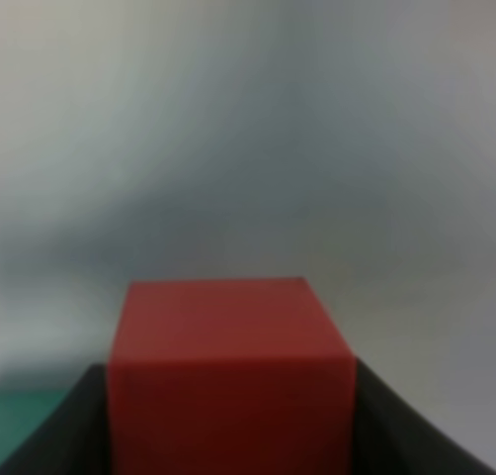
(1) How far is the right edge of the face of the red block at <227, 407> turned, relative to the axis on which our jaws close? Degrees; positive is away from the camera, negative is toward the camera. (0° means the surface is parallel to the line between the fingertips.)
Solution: 1
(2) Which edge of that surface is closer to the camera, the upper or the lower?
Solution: upper
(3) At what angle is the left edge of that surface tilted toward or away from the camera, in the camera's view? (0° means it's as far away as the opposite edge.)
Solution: 6° toward
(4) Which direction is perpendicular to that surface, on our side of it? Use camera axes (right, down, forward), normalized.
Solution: x=0.13, y=0.15, z=-0.98
